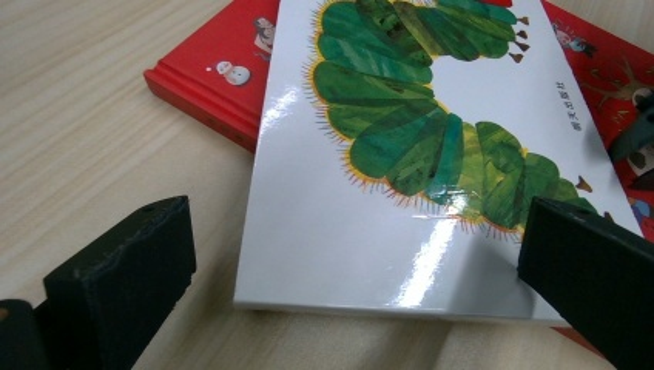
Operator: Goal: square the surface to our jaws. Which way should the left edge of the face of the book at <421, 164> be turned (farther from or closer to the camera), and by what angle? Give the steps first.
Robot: Normal (right, down, forward): (0.16, -0.45, -0.88)
Line between the fingertips: (1.00, 0.00, 0.00)
Result: Turn it 9° farther from the camera
